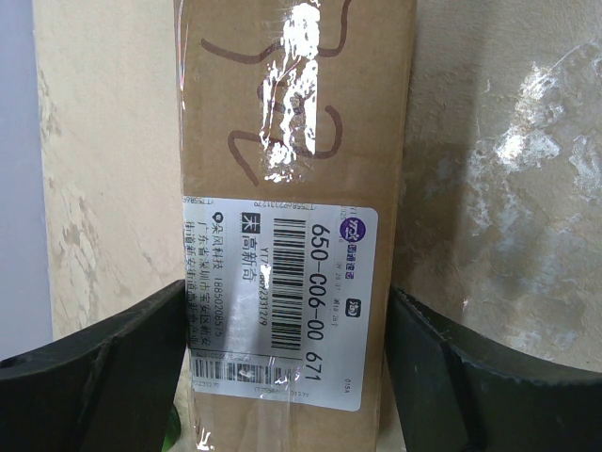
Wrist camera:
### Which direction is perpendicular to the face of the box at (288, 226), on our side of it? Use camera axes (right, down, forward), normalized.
(-0.11, 0.19, -0.98)

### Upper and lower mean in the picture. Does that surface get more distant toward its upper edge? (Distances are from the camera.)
no

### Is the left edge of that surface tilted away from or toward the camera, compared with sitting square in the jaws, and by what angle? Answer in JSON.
{"direction": "away", "degrees": 6}

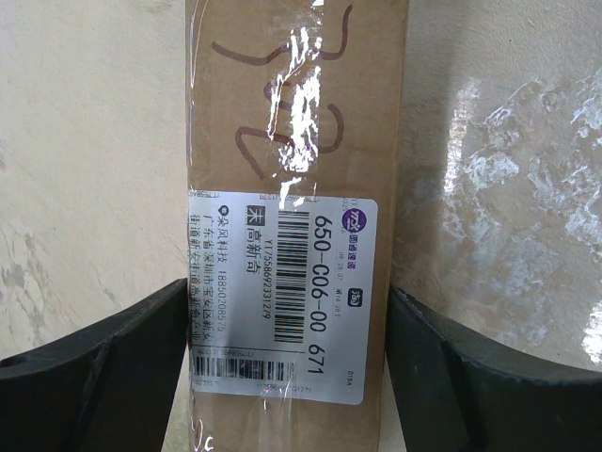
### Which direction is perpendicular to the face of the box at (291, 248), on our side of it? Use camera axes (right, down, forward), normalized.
(-0.09, 0.07, -0.99)

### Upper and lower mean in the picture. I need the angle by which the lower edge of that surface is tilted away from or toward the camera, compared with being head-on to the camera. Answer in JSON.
{"direction": "away", "degrees": 8}

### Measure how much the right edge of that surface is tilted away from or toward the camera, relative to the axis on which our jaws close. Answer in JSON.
{"direction": "toward", "degrees": 5}

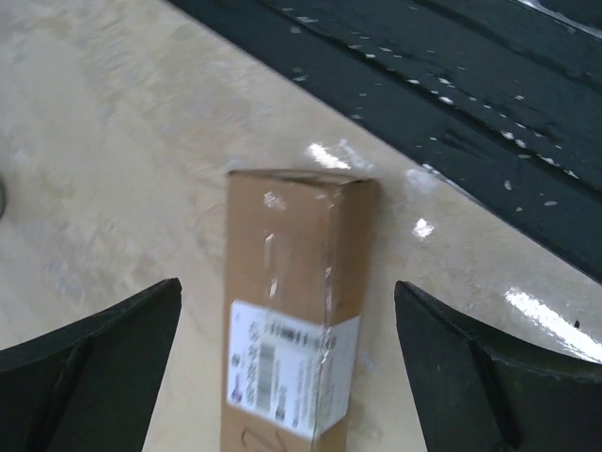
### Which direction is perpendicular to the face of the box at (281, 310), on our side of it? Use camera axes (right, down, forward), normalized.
(-0.44, 0.15, -0.89)

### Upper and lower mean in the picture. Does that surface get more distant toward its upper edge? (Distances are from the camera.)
no

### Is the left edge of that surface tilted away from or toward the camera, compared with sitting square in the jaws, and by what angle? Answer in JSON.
{"direction": "away", "degrees": 26}

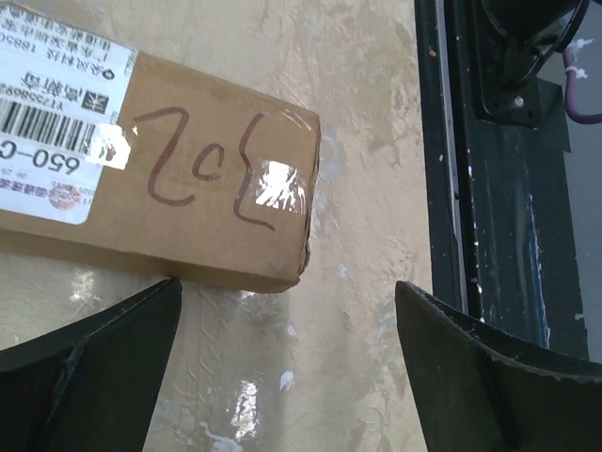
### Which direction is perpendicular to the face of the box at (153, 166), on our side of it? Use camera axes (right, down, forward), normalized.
(0.38, -0.18, -0.91)

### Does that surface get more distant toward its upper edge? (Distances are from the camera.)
yes

